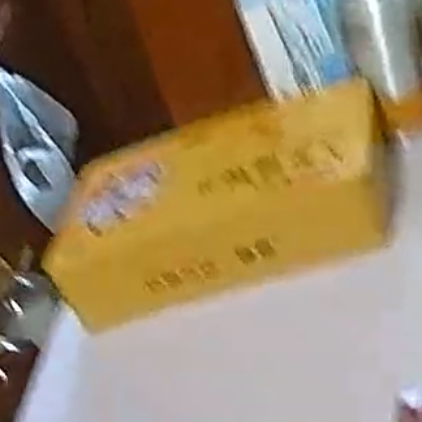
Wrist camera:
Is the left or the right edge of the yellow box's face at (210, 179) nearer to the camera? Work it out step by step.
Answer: Normal (right, down, forward): [-0.38, -0.76, -0.53]
Result: The right edge
